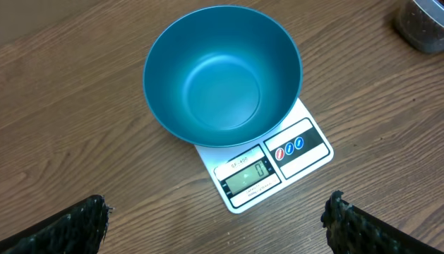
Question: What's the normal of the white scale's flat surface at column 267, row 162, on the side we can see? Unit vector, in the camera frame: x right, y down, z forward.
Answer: [-0.03, -0.21, -0.98]

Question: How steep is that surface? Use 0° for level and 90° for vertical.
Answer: 7 degrees.

